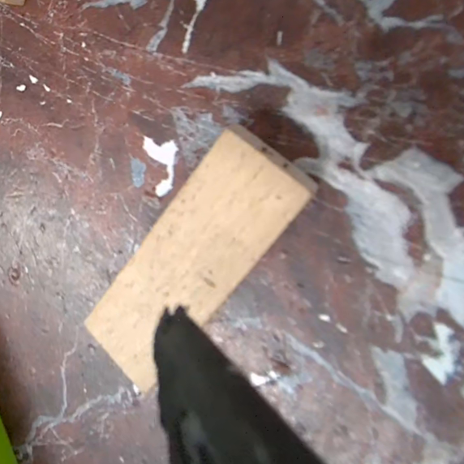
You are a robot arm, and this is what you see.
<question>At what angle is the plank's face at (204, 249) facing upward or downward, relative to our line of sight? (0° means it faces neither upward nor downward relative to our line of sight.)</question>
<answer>downward by 16 degrees</answer>
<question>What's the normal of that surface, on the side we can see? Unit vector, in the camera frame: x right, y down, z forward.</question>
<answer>x=-0.23, y=0.24, z=-0.94</answer>
